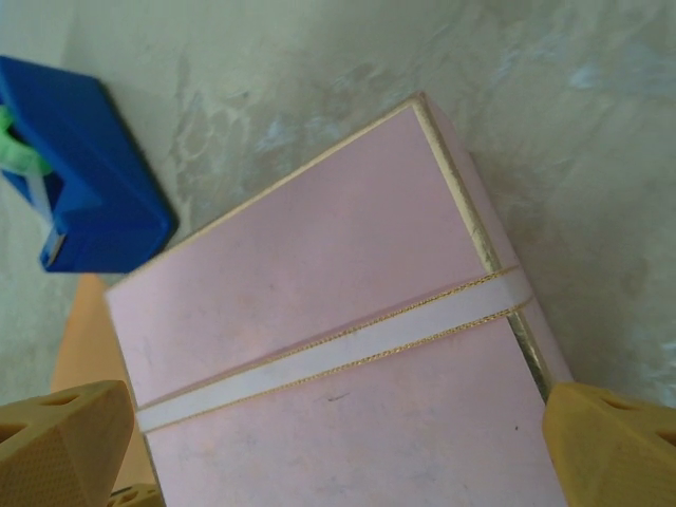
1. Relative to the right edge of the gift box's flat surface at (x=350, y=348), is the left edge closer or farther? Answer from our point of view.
farther
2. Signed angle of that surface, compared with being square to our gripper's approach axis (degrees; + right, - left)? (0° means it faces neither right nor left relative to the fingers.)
-27
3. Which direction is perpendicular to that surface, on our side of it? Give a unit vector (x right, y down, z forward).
(-0.43, 0.06, -0.90)
